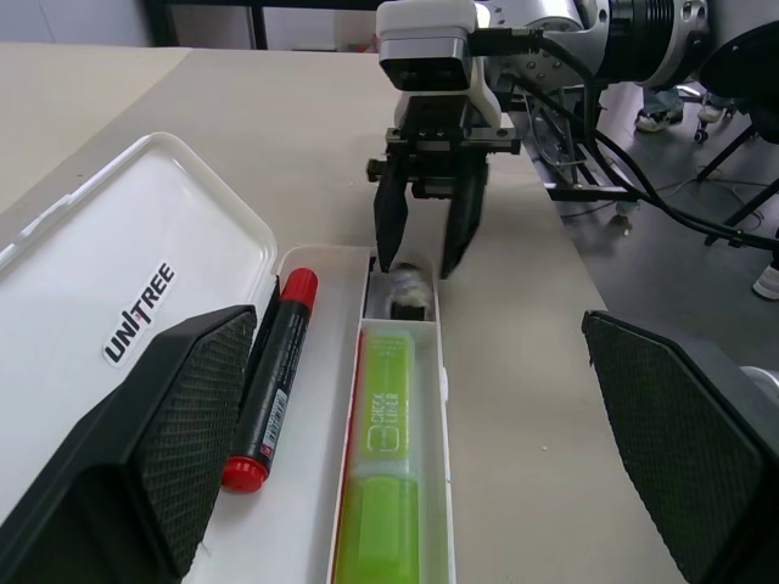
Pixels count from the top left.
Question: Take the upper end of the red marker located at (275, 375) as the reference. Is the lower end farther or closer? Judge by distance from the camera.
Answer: Closer

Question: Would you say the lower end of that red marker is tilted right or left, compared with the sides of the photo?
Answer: Left

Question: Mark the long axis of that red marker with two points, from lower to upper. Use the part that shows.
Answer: (241, 491) and (306, 269)

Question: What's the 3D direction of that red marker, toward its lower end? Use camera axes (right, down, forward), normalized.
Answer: (-0.04, 0.62, -0.78)

